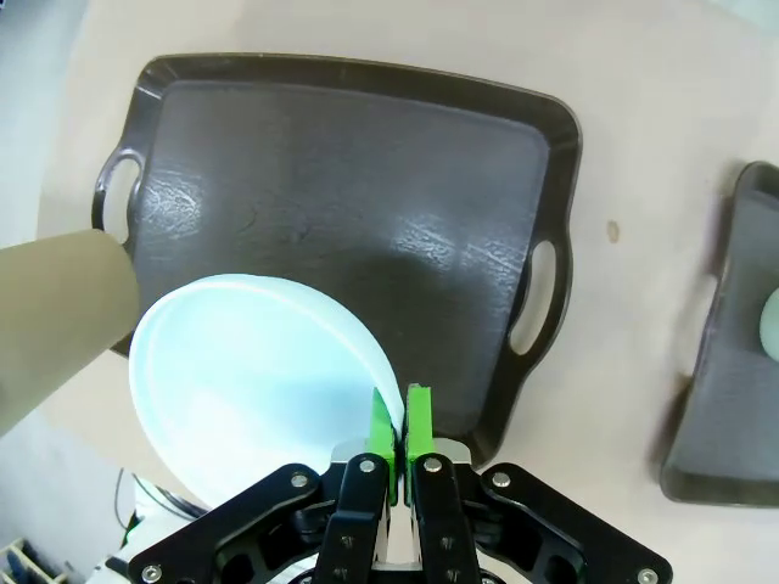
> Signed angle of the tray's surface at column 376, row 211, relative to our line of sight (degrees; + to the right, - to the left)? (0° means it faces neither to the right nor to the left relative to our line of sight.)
-12
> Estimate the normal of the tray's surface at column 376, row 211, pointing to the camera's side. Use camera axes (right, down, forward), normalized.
x=-0.18, y=0.11, z=-0.98
